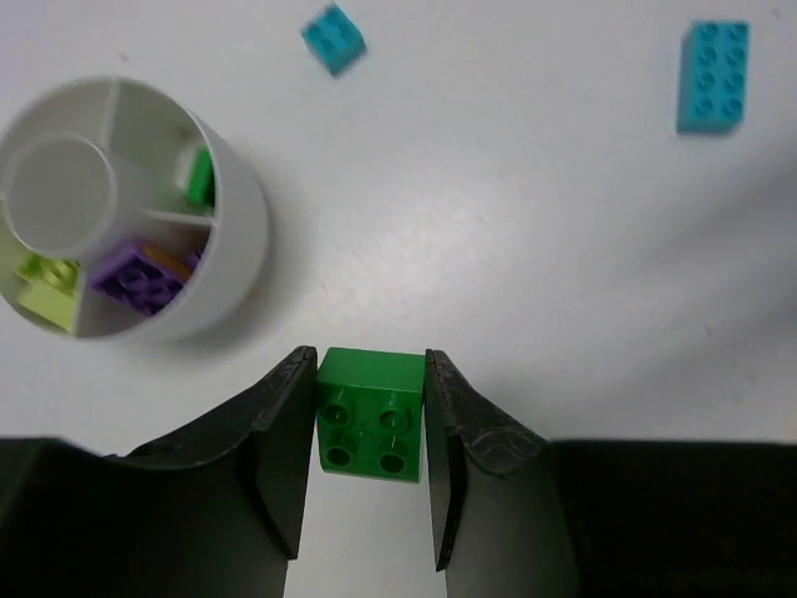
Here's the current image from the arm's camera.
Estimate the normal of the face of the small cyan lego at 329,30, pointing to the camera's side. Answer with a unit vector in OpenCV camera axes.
[-0.10, 0.00, -0.99]
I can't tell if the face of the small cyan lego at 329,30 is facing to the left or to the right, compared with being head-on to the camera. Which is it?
Left
